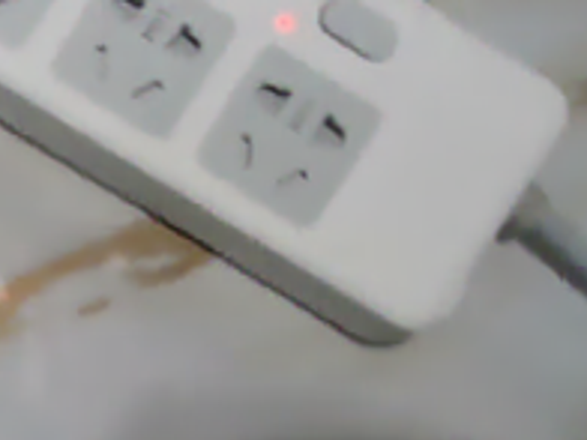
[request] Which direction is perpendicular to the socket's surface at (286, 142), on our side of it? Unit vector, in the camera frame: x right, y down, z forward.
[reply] (0.32, -0.13, -0.94)
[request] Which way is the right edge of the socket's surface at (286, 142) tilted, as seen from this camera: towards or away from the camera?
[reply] away
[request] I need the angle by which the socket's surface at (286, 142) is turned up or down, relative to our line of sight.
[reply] up by 11°
